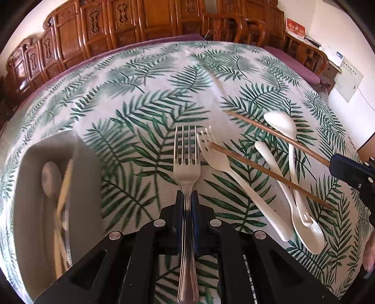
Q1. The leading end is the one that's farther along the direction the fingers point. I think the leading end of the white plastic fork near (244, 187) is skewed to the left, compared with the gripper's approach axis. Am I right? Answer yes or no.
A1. Yes.

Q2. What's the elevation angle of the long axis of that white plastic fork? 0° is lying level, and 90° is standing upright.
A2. 3°.

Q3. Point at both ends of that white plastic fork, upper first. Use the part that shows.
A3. (194, 137) and (291, 238)

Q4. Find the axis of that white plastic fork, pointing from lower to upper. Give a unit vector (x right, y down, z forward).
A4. x=-0.62, y=-0.65, z=0.44

